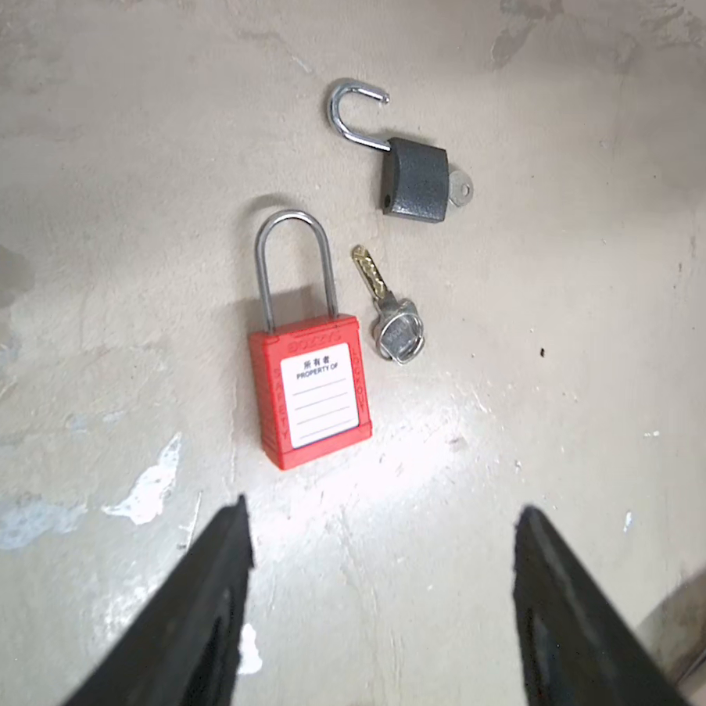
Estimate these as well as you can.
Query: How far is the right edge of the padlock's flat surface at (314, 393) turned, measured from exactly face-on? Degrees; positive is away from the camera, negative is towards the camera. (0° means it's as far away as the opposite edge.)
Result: 23
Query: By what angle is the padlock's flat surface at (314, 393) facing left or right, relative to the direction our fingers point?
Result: Right by 32°
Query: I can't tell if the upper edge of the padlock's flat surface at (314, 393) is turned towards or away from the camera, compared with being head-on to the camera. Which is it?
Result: Towards the camera
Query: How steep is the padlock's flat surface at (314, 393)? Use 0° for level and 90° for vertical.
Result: 0°
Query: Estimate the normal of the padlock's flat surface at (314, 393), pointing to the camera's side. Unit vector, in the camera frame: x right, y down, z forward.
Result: x=0.44, y=0.13, z=-0.89
